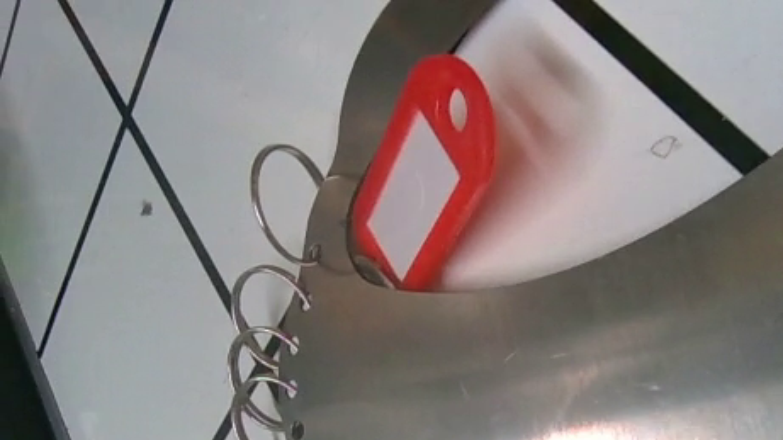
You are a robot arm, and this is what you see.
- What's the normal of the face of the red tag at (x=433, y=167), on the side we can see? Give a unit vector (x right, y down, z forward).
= x=-0.85, y=0.16, z=-0.51
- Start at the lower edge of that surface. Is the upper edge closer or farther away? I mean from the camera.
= Closer
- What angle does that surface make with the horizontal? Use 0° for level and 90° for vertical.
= 22°
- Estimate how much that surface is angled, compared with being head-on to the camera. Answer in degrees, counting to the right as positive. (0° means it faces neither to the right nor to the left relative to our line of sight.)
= -55
